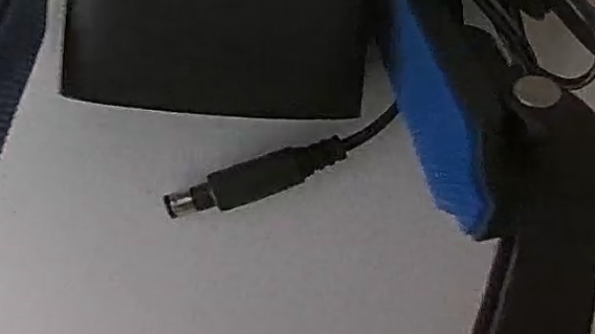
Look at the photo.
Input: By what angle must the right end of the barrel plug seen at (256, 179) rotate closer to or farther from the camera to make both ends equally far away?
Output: turn it farther from the camera by 5 degrees
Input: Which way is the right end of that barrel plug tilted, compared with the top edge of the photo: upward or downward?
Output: up
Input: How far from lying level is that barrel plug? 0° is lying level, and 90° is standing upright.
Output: 6 degrees
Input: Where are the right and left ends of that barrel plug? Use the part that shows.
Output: (344, 144) and (165, 209)
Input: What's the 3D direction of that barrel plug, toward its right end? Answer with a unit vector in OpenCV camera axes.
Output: [0.93, -0.38, -0.02]
